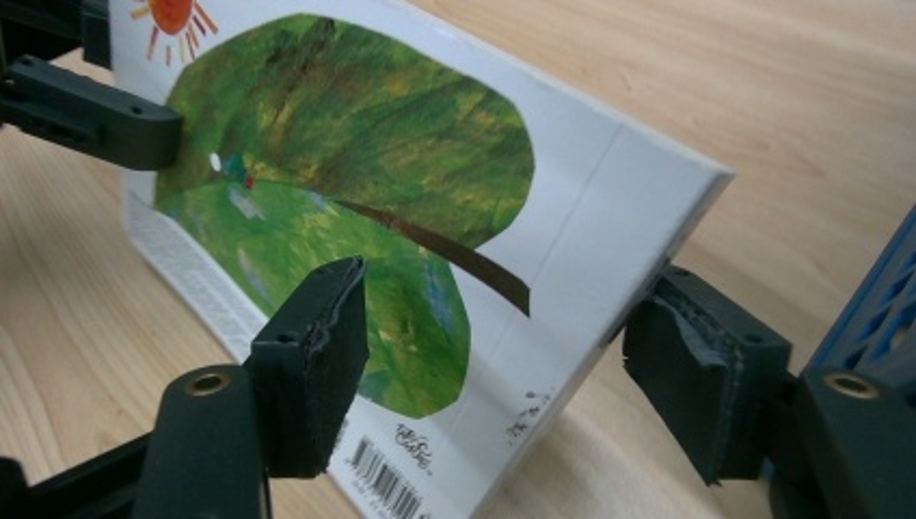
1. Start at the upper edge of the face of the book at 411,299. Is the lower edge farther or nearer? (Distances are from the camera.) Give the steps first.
Normal (right, down, forward): x=-0.55, y=0.23, z=-0.80
Result: farther
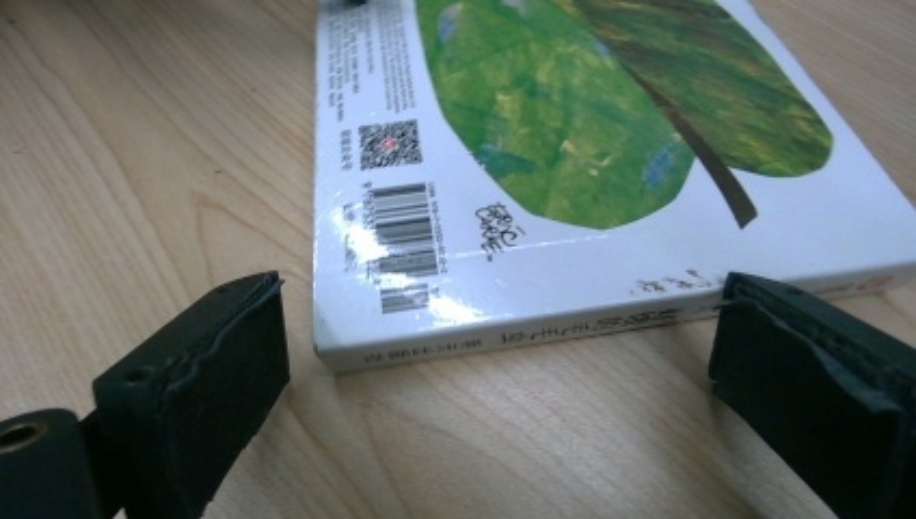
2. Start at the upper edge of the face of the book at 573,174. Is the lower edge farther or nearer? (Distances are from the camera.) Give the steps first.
Normal (right, down, forward): x=-0.03, y=-0.46, z=-0.89
Result: nearer
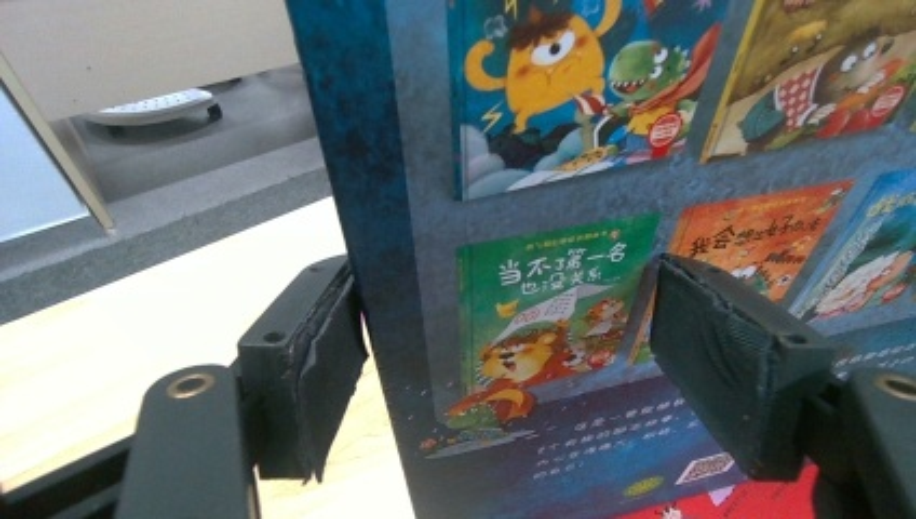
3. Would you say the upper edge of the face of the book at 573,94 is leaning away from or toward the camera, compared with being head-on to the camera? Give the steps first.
Normal (right, down, forward): x=0.21, y=0.60, z=-0.77
Result: toward
